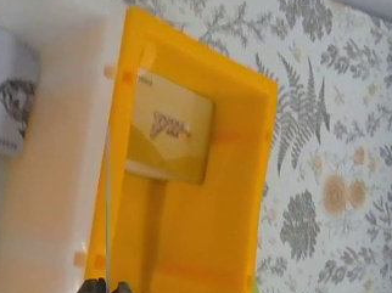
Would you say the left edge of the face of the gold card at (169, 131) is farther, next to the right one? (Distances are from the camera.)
no
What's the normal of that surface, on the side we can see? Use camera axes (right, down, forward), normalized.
x=0.72, y=-0.05, z=-0.69
